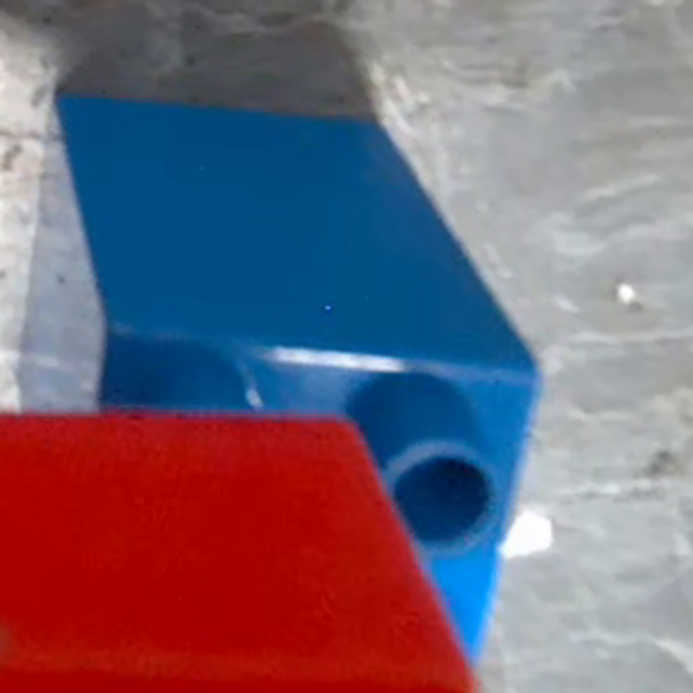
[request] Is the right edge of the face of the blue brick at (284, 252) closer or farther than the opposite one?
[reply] farther
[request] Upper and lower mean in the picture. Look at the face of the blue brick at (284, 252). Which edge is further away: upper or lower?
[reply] upper
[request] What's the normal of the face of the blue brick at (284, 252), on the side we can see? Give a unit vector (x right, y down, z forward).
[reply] (0.18, -0.84, -0.52)
